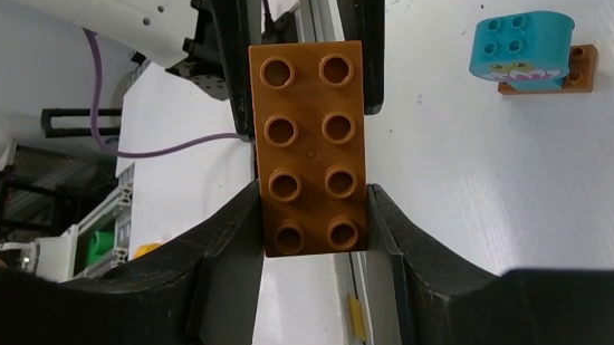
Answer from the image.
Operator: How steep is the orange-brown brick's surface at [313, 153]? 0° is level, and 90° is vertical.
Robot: 55 degrees
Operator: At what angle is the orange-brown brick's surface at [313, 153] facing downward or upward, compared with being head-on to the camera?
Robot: 12 degrees downward
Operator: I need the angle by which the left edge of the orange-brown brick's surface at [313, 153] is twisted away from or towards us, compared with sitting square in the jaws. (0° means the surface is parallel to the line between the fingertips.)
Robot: 3 degrees towards us
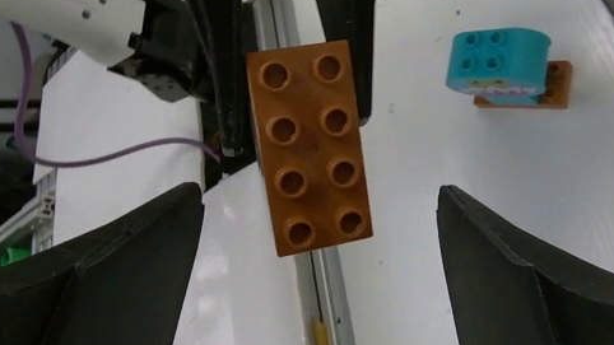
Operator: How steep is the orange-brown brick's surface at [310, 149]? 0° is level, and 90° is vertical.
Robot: 55 degrees
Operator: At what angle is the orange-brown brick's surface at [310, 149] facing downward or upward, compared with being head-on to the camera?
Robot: 9 degrees downward
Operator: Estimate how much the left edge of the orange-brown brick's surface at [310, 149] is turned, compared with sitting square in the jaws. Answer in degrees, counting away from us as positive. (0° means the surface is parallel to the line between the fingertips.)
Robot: -11
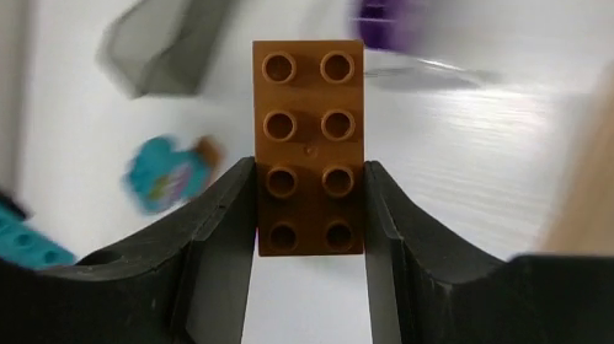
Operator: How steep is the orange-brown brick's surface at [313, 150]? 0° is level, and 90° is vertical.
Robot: 39 degrees
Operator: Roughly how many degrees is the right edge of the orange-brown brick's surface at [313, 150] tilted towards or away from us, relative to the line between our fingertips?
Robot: 0 degrees
